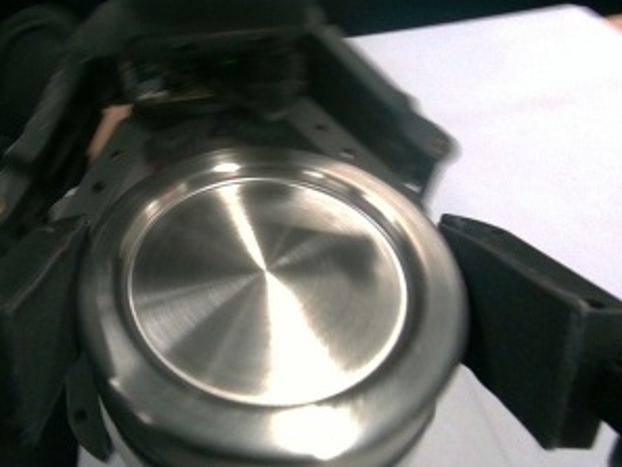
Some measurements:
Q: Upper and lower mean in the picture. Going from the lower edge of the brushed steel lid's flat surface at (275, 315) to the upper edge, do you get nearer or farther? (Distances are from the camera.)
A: Farther.
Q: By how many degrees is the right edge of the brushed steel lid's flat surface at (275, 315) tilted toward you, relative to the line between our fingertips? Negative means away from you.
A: 0
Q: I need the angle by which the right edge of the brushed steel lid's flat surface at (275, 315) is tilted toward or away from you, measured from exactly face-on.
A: Away from me by 7 degrees.
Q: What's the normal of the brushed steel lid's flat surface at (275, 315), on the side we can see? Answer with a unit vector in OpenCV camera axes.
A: (0.18, -0.50, -0.85)
